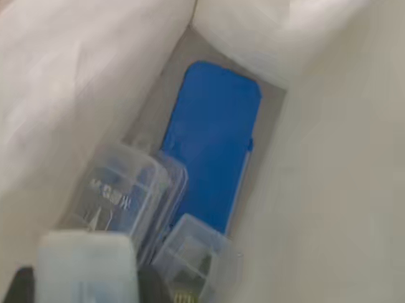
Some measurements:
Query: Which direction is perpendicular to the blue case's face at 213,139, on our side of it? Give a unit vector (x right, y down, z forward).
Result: (0.11, -0.12, -0.99)
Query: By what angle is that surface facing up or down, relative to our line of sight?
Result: 8 deg up
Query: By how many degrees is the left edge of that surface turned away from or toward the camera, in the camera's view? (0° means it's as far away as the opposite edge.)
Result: 8 deg toward the camera
